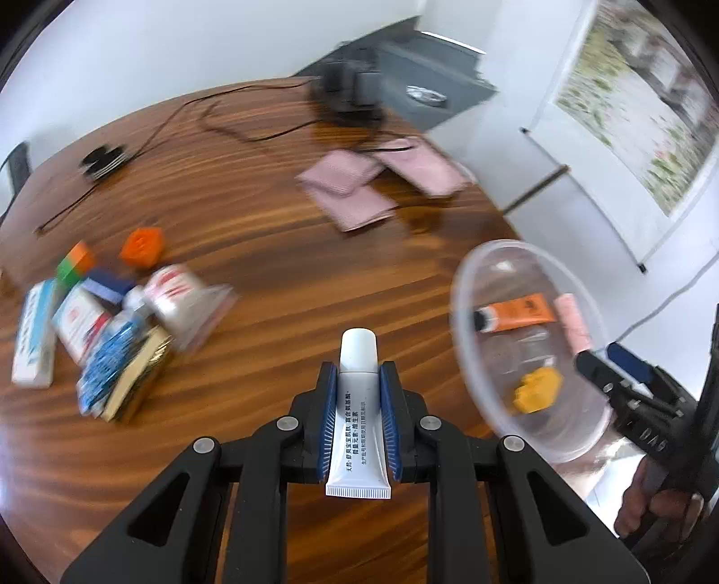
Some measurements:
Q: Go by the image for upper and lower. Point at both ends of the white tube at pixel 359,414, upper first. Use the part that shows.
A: 359,328 and 358,500
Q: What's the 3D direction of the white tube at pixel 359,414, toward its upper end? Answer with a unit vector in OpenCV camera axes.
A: x=0.00, y=-0.67, z=0.74
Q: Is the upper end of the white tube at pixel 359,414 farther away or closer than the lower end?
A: Farther away
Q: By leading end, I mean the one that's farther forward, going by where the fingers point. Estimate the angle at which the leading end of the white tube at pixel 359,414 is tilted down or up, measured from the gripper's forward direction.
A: Up by 29 degrees
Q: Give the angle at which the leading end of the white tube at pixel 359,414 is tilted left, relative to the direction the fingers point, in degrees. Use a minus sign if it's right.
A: -1
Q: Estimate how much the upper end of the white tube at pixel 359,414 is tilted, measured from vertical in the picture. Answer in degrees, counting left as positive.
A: 0
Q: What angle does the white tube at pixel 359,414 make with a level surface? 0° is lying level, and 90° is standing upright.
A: 16 degrees
